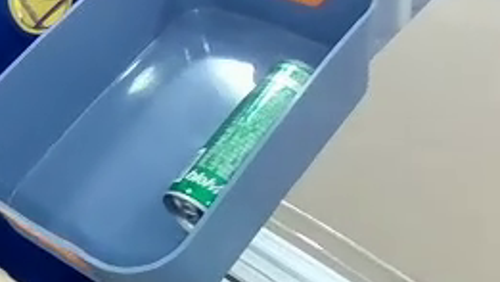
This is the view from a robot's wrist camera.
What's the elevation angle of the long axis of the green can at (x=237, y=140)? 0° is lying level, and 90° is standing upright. 3°
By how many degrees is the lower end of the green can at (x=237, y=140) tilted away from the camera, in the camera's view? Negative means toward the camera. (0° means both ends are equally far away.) -30
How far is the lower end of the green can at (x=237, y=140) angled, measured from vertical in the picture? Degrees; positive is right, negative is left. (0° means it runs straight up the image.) -39
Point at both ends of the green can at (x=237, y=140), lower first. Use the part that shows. (x=173, y=220) and (x=302, y=61)
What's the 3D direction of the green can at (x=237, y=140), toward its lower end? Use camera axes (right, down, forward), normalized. (-0.54, 0.68, -0.49)
